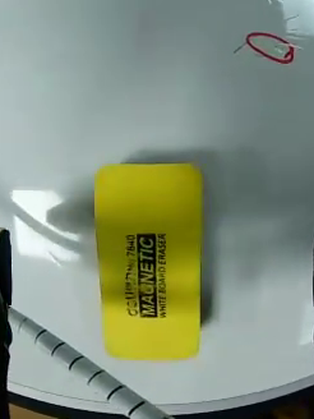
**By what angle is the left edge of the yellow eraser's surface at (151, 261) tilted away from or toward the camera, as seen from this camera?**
Away from the camera by 2°.

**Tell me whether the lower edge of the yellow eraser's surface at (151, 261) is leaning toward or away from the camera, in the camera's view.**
Away from the camera.

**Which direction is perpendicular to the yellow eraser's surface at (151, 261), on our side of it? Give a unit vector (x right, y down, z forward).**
x=-0.02, y=0.15, z=-0.99

